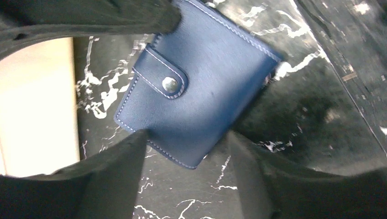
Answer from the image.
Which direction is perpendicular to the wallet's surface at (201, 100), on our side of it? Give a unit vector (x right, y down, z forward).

(-0.20, 0.23, -0.95)

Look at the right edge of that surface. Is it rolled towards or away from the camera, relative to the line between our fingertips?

towards

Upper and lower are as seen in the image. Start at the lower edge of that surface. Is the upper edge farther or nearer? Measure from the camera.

nearer

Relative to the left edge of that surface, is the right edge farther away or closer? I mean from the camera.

closer

